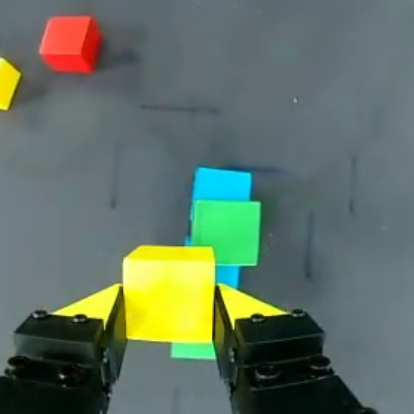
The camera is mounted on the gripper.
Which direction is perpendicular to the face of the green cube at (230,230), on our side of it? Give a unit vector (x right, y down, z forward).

x=0.08, y=0.02, z=-1.00

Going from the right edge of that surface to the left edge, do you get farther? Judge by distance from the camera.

No.

